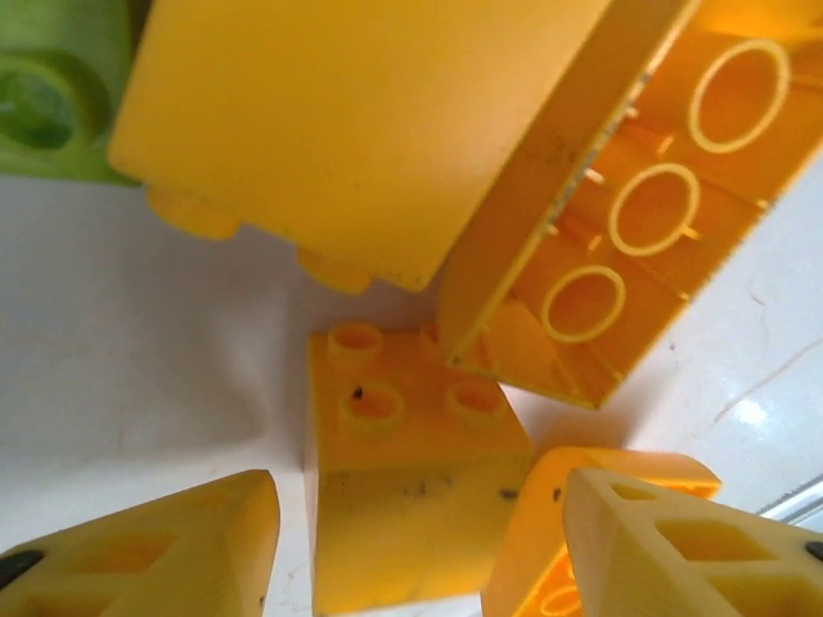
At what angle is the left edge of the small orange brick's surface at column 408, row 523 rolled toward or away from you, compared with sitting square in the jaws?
toward me by 13 deg
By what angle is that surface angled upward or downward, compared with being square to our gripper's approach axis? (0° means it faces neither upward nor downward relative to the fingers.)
downward by 8 deg
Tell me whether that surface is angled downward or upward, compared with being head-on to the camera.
downward
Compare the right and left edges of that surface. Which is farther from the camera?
the right edge
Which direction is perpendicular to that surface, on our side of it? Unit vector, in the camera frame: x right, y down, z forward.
[0.23, 0.53, -0.82]
